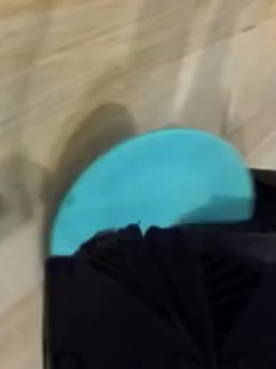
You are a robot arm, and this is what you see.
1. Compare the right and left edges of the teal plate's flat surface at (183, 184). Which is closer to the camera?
left
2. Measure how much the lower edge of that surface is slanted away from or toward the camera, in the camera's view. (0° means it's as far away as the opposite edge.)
away by 25 deg
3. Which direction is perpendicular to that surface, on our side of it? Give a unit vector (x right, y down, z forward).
[0.28, 0.40, -0.87]
